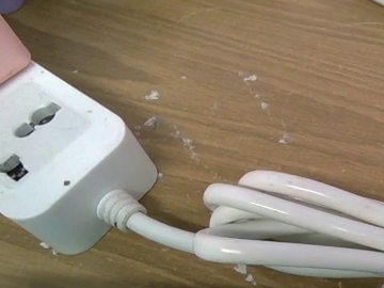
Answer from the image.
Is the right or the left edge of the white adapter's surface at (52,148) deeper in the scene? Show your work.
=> Normal (right, down, forward): x=-0.24, y=-0.57, z=-0.79
Result: The left edge.
